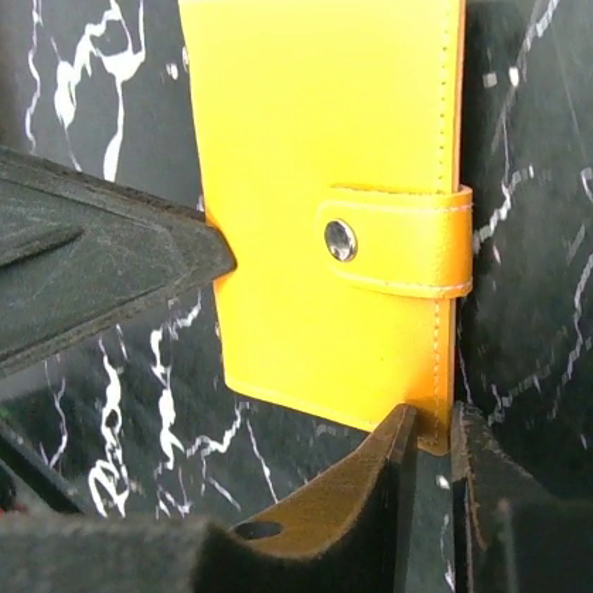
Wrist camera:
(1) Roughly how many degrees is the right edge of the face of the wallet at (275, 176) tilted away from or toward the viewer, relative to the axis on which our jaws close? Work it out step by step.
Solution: Normal (right, down, forward): [-0.71, 0.29, -0.65]
Line between the fingertips: [0.97, -0.02, -0.25]
Result: toward the viewer by 32 degrees
